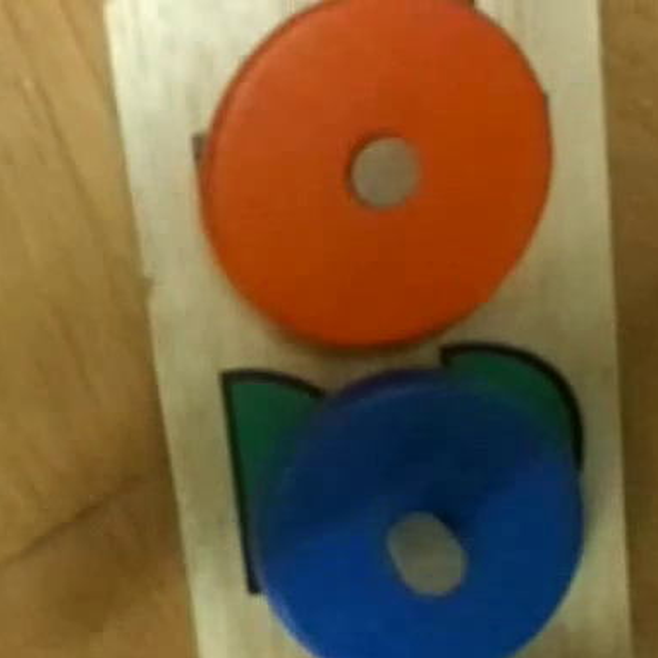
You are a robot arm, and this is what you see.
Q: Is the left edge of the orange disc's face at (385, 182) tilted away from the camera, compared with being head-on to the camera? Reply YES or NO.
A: NO
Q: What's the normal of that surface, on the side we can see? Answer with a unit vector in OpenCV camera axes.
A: x=0.15, y=0.12, z=-0.98
